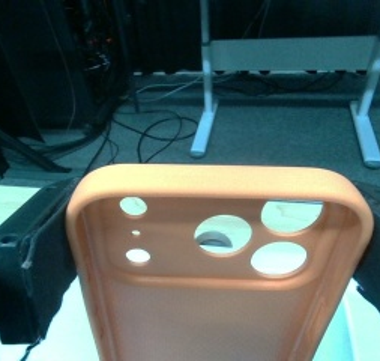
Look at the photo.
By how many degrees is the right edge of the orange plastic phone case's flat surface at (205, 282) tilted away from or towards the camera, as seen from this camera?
away by 2 deg

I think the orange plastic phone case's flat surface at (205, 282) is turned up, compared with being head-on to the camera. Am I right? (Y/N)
N

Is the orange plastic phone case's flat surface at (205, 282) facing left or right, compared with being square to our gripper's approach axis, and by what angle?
left by 3 deg

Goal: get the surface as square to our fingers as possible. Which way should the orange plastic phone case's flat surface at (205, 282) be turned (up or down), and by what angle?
turn it up by 8 deg

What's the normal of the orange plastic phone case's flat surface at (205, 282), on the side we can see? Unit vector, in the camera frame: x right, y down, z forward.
(0.00, 0.45, -0.90)

